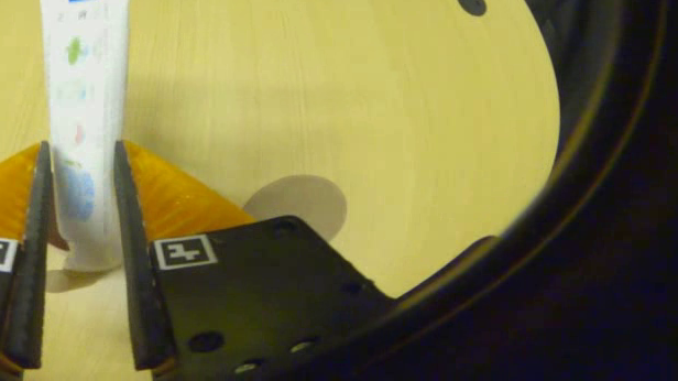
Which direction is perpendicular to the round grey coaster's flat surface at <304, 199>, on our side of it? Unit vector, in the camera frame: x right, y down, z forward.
(0.36, -0.18, -0.92)
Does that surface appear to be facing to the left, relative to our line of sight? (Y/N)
N
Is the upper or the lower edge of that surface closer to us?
The lower edge
